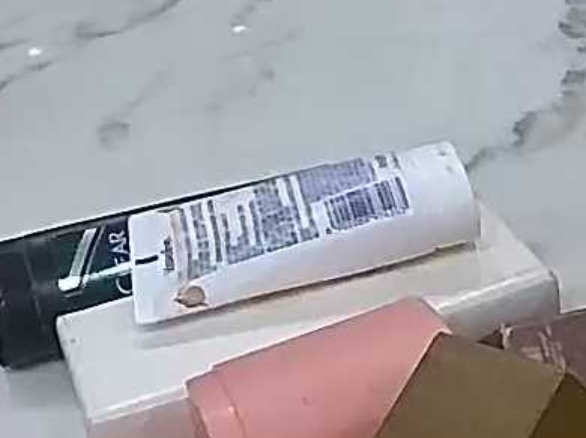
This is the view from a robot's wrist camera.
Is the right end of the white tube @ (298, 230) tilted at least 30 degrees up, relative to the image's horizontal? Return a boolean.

false

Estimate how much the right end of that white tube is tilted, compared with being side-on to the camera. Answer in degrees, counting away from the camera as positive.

-7

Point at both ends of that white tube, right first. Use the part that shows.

(474, 189) and (123, 271)

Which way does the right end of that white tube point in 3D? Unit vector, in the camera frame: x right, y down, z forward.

(0.97, -0.23, -0.12)

